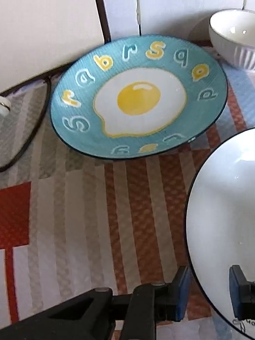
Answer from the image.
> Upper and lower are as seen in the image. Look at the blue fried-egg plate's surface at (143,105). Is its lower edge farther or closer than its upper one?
Closer.
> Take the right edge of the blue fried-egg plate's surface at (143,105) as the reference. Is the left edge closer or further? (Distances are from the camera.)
Further.
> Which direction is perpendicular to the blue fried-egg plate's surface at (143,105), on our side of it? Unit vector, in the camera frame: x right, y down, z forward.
x=-0.18, y=-0.47, z=-0.86
